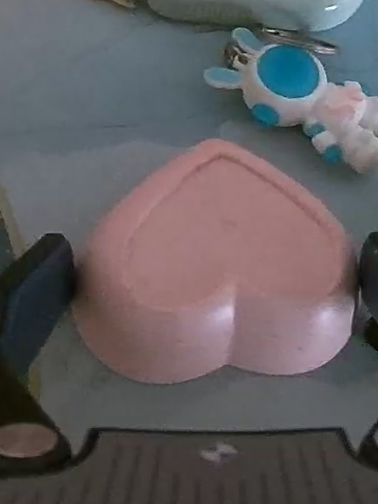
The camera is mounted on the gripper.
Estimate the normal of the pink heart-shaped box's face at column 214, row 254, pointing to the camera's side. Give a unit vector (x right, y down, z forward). [0.03, -0.46, -0.89]
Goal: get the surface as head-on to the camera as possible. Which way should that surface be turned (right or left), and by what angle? turn it 4° left
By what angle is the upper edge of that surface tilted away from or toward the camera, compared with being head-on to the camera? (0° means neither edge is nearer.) 27° away from the camera
